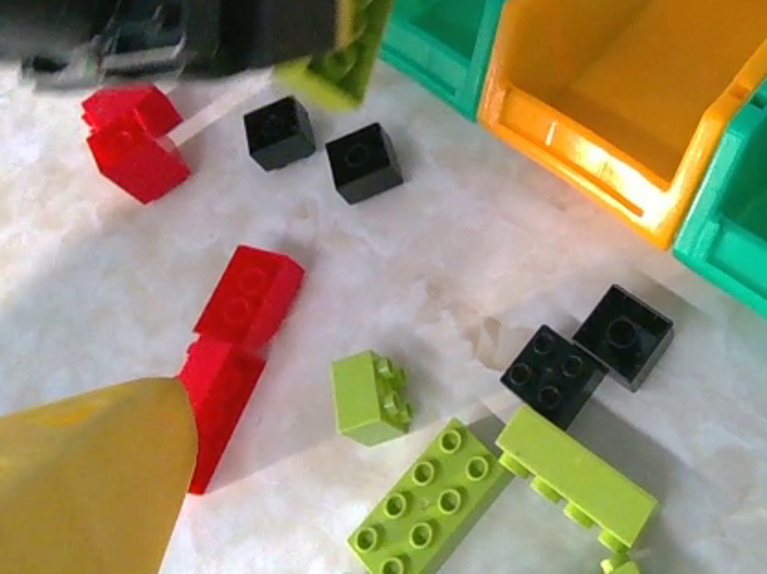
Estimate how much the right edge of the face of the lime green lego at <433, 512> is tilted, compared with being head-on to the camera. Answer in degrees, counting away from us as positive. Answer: -18
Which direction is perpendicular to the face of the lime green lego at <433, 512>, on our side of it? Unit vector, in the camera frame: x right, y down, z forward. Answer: (-0.37, -0.37, -0.85)
